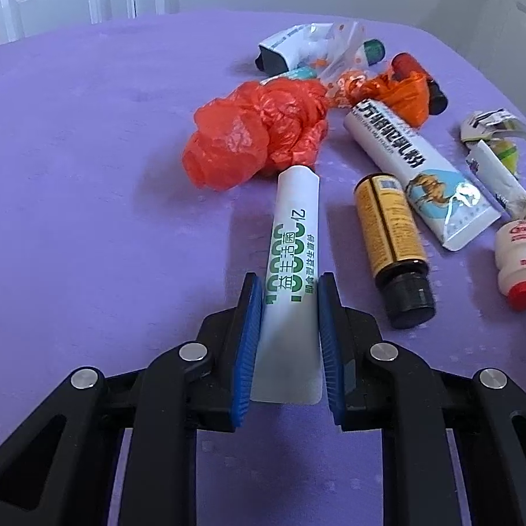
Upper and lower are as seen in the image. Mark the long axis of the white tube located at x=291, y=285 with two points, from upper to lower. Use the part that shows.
x=295, y=166 and x=287, y=403
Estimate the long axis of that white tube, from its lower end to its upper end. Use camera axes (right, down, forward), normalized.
x=0.08, y=-0.88, z=0.48
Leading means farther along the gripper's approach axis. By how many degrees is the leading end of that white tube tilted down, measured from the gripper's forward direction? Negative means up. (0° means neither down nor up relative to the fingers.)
-35
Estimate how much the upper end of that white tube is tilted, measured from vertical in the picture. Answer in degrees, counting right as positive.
2
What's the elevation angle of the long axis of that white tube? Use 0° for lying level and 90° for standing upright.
6°
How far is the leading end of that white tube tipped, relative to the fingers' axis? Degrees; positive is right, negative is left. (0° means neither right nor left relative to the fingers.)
2
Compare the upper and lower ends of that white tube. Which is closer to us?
Lower
